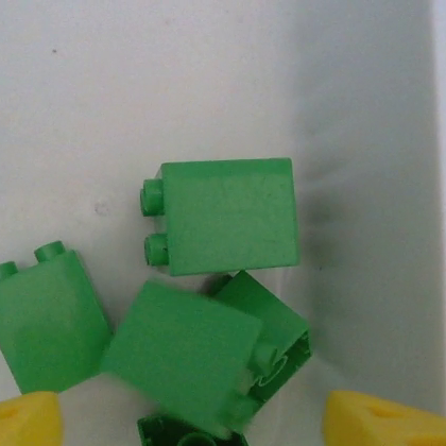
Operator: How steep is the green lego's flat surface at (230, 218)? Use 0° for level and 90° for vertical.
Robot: 5°
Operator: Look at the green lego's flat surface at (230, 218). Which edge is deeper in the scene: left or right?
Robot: right
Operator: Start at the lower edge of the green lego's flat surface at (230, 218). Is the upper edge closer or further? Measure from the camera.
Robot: further
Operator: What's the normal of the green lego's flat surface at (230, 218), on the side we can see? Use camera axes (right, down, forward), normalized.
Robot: x=0.20, y=-0.14, z=-0.97
